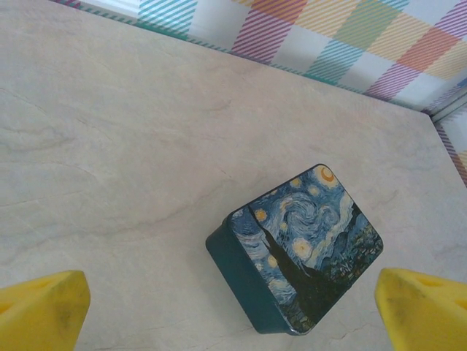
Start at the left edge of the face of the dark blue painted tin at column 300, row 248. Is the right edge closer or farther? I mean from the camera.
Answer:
farther
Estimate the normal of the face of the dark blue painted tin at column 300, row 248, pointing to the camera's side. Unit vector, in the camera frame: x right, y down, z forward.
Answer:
[0.39, -0.47, -0.79]
